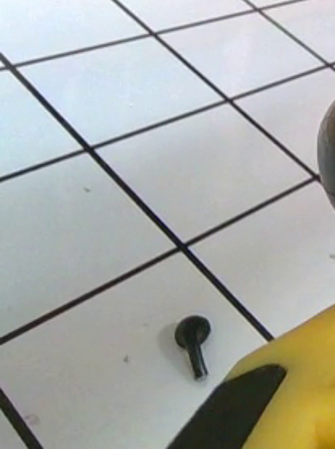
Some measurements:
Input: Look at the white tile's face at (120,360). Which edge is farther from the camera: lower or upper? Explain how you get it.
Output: Normal (right, down, forward): [0.01, -0.67, -0.74]
Result: Upper.
